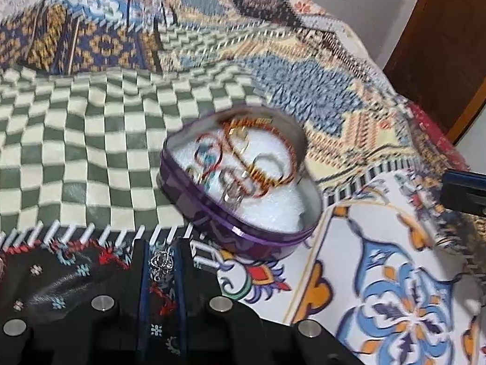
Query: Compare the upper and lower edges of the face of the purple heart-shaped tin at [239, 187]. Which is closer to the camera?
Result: lower
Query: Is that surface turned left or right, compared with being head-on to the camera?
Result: right
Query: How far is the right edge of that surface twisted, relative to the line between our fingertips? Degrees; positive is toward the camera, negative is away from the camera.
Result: -5
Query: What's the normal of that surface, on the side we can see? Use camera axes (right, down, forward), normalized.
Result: [0.31, -0.62, -0.72]
